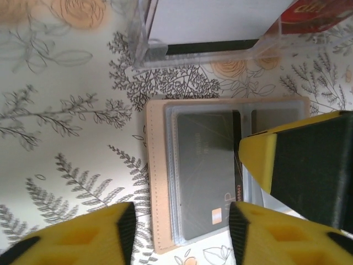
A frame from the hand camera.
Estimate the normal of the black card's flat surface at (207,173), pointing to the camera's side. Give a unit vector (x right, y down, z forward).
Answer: (0.40, 0.04, -0.91)
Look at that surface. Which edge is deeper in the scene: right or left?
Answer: right
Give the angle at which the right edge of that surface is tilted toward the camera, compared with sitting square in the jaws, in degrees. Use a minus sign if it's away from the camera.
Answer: -25
